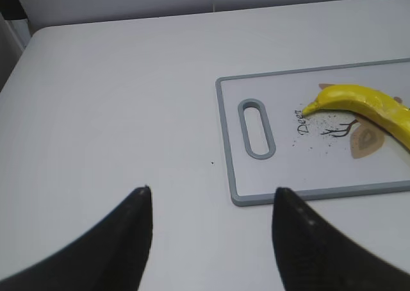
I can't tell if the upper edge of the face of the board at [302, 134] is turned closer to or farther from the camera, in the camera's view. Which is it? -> Farther from the camera.
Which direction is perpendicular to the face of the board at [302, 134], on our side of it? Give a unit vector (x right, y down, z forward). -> [-0.06, -0.61, -0.79]
